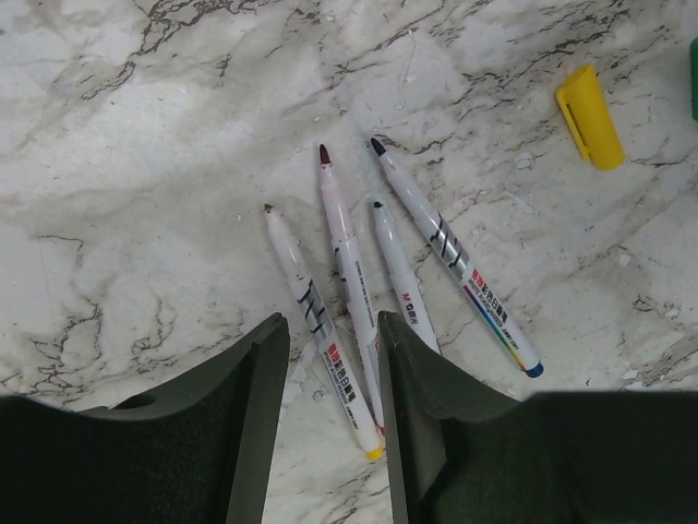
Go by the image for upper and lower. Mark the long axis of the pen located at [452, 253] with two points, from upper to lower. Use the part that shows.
[371, 139] and [538, 376]
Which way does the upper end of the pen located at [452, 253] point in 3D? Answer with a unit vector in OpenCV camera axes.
x=-0.60, y=-0.73, z=-0.31
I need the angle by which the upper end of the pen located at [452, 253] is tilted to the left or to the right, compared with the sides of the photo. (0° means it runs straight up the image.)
Left by 35 deg.
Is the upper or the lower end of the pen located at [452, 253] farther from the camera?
Lower.
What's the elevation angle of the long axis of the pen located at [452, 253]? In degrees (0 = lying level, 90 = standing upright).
2 deg.
